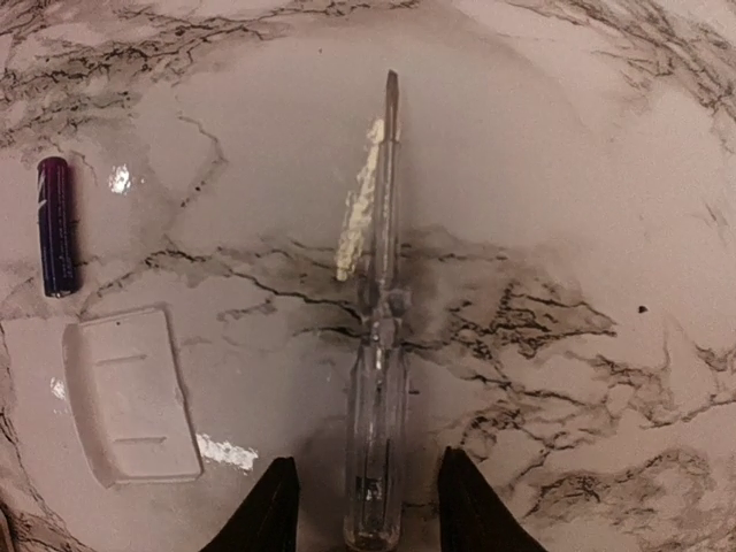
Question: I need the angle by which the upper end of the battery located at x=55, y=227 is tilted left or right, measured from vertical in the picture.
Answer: 4° left

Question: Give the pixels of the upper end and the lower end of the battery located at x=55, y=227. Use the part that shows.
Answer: x=53, y=156 and x=62, y=296

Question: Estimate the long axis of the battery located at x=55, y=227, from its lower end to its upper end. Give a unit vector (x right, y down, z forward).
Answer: (-0.22, -0.97, 0.04)

